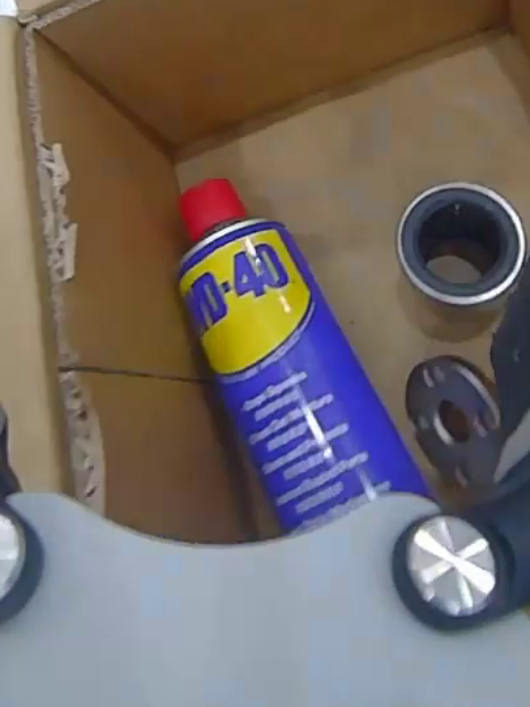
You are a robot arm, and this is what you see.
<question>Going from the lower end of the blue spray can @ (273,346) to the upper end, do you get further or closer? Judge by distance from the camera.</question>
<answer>further</answer>
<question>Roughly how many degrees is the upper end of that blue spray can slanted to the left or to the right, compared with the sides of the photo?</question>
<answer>26 degrees left</answer>
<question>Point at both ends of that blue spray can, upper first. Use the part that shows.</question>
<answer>(196,185) and (362,532)</answer>
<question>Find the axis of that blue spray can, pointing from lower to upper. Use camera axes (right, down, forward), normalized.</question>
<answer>x=-0.43, y=-0.88, z=0.21</answer>
